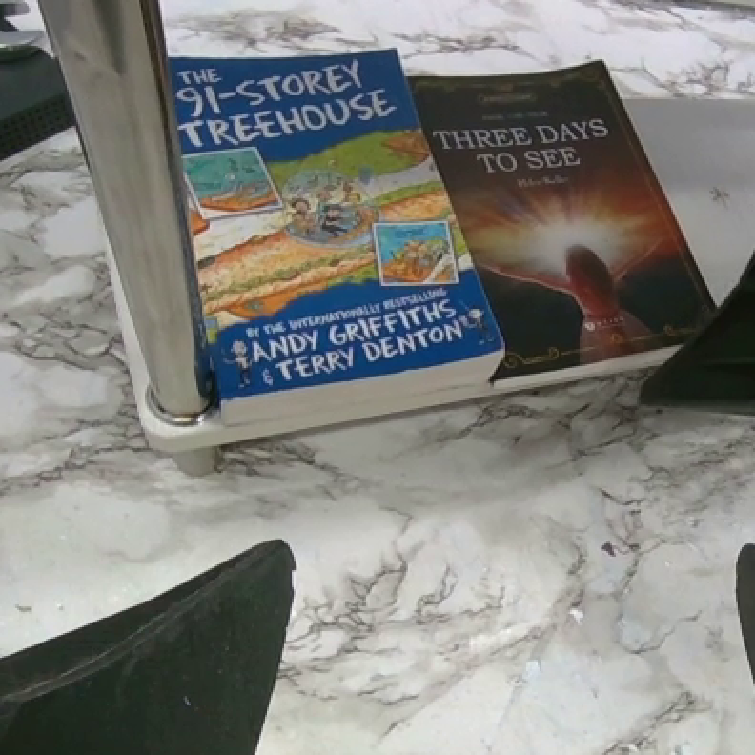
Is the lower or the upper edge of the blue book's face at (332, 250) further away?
Upper
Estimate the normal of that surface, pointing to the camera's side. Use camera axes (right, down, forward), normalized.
(0.09, -0.49, -0.87)
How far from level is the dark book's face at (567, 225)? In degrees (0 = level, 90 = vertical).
5°
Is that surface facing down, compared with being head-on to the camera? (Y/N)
N
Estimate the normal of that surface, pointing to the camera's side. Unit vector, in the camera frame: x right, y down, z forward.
(0.05, -0.48, -0.88)
